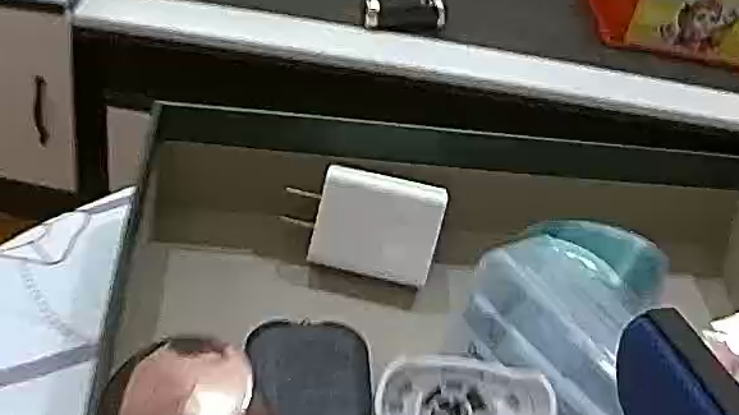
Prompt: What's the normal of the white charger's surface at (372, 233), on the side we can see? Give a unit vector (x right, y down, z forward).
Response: [0.02, 0.23, -0.97]

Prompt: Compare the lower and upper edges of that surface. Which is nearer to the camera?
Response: Upper

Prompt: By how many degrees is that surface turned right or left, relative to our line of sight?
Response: Right by 2°

